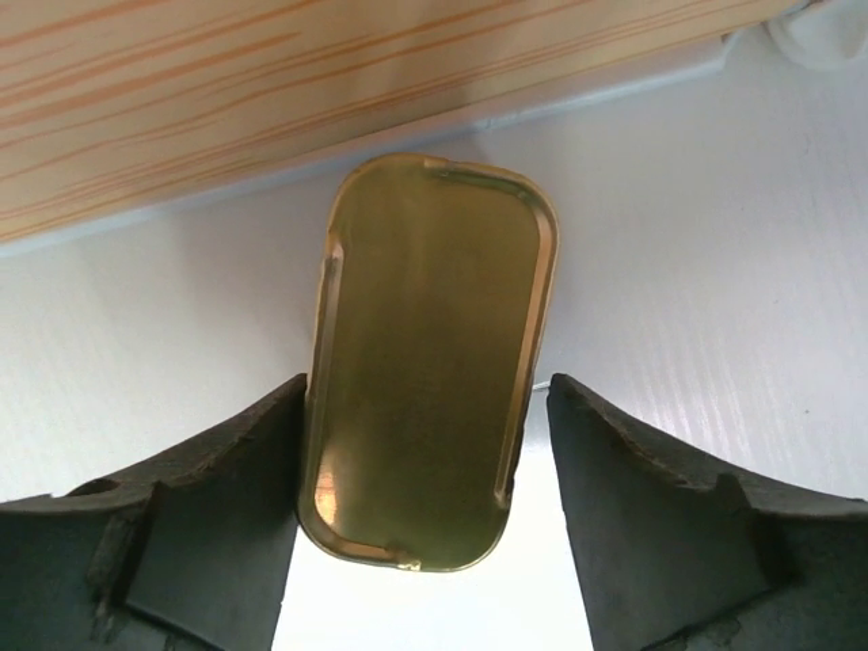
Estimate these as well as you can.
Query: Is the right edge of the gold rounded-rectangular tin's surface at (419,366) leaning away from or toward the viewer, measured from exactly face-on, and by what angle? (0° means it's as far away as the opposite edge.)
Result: toward by 2°
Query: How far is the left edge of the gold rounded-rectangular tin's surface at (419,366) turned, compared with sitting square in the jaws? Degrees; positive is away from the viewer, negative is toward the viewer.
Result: 1
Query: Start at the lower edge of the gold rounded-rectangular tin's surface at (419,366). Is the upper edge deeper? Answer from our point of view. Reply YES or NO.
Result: NO
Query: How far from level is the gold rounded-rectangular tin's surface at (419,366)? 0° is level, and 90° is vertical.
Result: 2°
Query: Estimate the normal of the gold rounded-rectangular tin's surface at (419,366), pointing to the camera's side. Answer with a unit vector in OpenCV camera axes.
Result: [-0.01, 0.13, -0.99]
